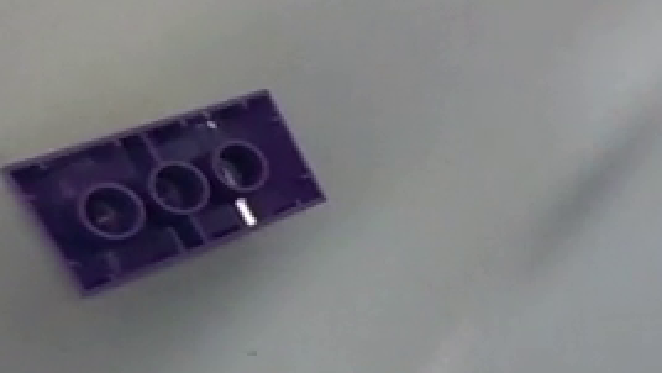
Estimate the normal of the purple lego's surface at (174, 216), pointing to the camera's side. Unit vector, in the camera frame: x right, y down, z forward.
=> x=0.39, y=-0.23, z=-0.89
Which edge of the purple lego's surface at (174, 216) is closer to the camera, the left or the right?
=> Left
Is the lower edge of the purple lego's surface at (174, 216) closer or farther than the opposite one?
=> Closer
